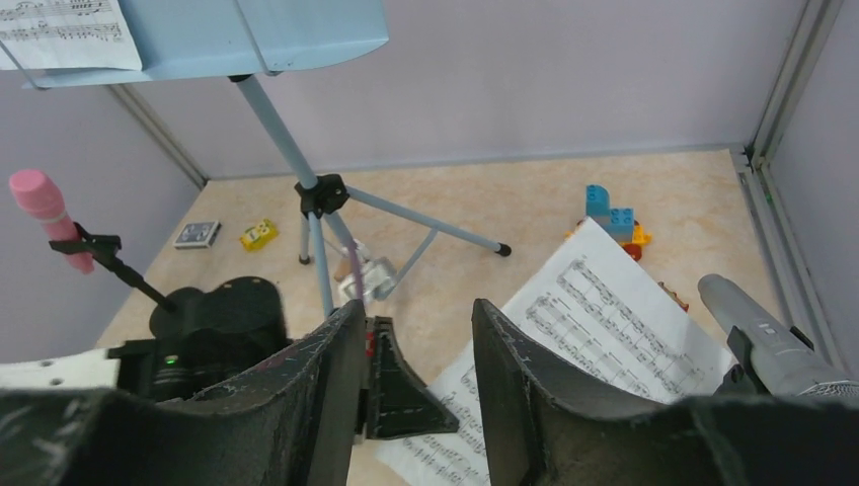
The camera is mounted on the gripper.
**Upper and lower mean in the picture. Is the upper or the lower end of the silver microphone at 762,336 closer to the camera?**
Lower

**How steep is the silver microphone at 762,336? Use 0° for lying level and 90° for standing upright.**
35°

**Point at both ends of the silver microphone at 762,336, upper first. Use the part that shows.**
704,276 and 833,408

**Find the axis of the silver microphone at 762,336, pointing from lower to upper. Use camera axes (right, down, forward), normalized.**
x=0.25, y=-0.27, z=0.93

